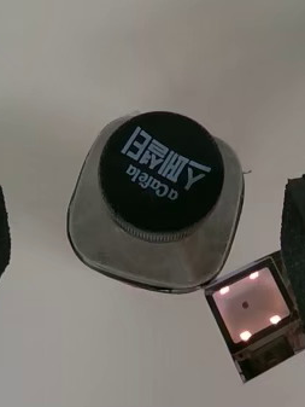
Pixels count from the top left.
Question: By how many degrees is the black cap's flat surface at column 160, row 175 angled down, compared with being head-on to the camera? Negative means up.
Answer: -11

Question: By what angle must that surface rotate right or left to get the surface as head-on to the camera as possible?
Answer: Turn it 2° left

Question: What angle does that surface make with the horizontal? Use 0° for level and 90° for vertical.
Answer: 2°

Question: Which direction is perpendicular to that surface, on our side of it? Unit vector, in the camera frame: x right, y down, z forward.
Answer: x=0.01, y=-0.14, z=-0.99

